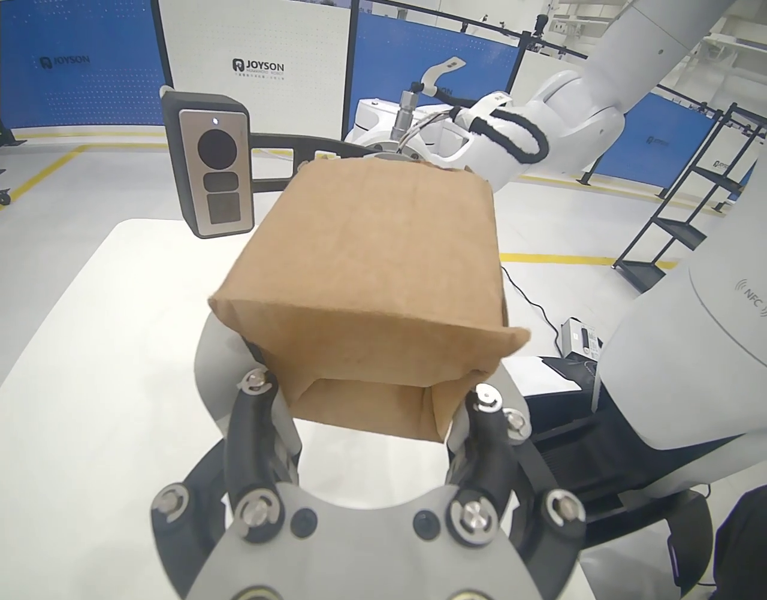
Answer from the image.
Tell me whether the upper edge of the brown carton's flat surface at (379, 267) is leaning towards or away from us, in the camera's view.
away
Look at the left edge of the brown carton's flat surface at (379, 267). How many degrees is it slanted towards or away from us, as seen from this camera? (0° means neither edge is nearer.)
towards by 4 deg
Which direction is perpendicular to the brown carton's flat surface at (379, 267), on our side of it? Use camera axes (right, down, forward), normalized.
[0.06, -0.64, -0.76]
